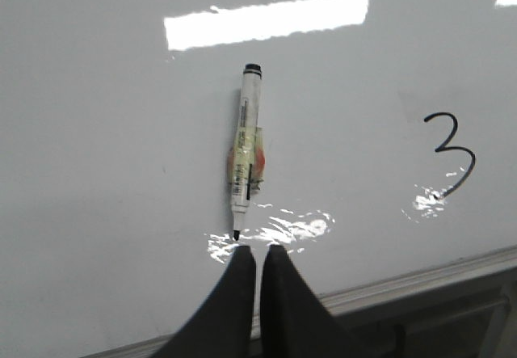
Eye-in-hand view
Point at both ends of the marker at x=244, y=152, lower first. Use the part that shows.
x=235, y=239 and x=254, y=64

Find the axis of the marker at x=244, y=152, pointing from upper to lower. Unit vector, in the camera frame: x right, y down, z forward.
x=-0.10, y=0.99, z=-0.08

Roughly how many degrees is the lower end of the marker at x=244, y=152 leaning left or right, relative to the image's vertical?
left by 6 deg

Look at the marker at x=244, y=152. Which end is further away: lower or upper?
upper

